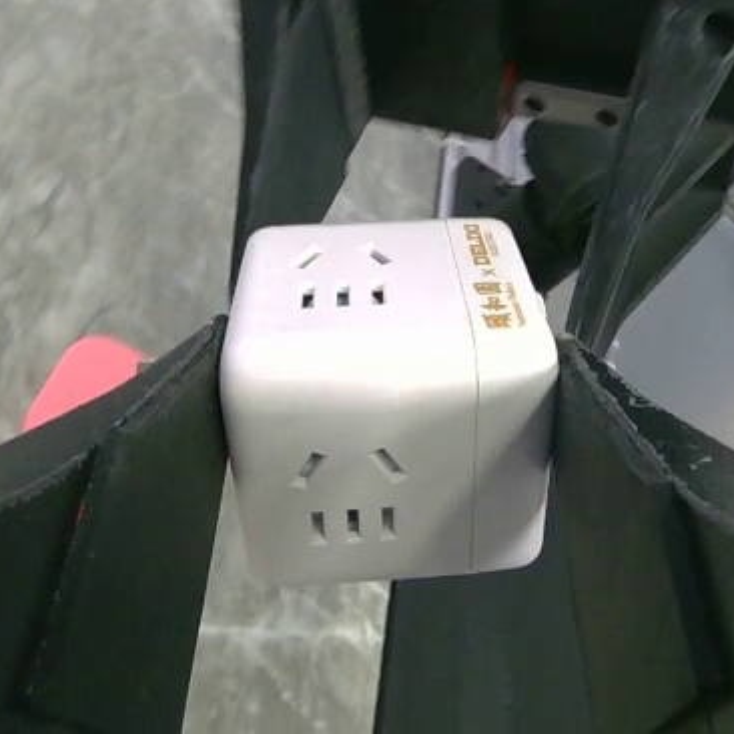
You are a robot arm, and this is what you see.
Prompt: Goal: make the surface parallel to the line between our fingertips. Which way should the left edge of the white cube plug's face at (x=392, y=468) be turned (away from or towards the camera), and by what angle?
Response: turn it away from the camera by 6 degrees

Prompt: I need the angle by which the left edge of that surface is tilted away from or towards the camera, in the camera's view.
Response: towards by 5 degrees

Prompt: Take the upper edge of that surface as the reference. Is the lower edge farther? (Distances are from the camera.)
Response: yep

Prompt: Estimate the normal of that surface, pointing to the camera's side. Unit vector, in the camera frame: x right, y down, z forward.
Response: [0.03, 0.58, -0.81]

